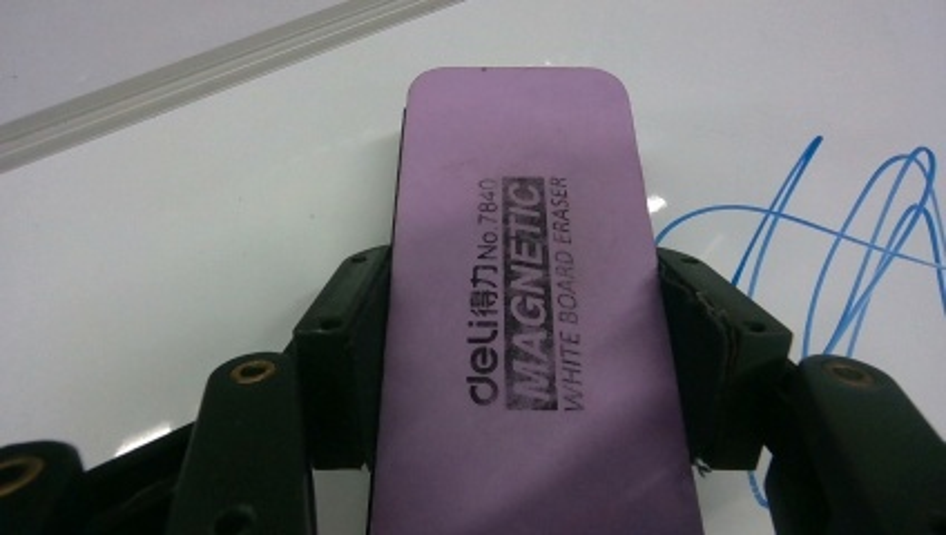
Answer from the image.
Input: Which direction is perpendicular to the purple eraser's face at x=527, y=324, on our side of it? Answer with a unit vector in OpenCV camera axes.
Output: x=0.01, y=-0.39, z=-0.92
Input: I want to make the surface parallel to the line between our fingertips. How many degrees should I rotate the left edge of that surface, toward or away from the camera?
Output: 0°
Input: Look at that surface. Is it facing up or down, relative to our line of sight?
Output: up
